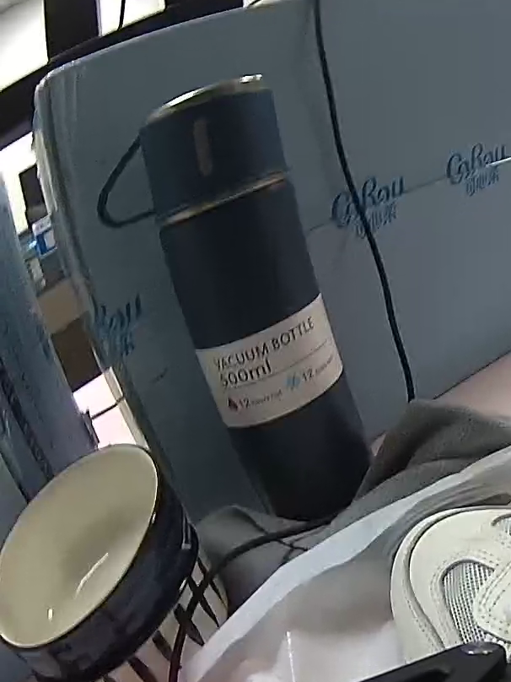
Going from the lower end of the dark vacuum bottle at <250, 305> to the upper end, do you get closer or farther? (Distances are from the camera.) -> Closer.
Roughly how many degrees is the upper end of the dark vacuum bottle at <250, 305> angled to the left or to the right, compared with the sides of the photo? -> Left by 16°.
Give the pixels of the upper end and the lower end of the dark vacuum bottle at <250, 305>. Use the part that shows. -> <204, 88> and <328, 515>
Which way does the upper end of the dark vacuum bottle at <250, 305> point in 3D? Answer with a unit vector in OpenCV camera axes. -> [-0.34, -0.91, -0.22]
